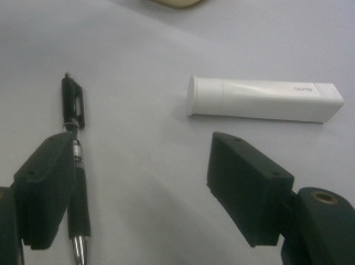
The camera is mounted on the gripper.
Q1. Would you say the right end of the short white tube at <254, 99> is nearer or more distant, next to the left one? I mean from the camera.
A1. More distant

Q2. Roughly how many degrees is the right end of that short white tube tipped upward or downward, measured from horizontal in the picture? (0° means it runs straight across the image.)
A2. 4 degrees down

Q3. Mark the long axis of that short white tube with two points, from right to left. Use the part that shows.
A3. <343, 105> and <187, 94>

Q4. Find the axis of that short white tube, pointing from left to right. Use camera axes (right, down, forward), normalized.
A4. [0.98, 0.08, 0.17]

